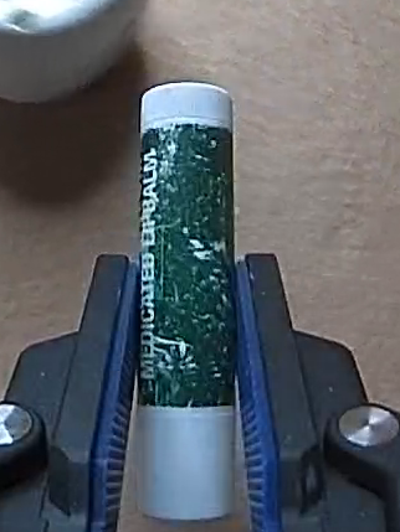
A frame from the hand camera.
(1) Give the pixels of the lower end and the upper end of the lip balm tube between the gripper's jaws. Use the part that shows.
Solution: [188, 521] and [184, 82]
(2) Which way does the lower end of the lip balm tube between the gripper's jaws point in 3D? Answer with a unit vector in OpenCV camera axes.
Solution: [0.02, 0.99, -0.15]
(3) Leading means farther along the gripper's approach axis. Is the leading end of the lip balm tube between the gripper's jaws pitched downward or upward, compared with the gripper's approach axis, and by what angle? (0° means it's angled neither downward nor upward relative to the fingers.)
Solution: Up by 53 deg
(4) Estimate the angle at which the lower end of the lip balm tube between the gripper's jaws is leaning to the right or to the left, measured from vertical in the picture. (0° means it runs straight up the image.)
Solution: Right by 1 deg
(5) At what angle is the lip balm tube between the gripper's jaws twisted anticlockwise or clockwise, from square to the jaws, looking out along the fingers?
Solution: Anticlockwise by 1 deg
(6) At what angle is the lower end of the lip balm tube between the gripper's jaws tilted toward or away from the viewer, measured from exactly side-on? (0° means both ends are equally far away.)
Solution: Toward by 7 deg
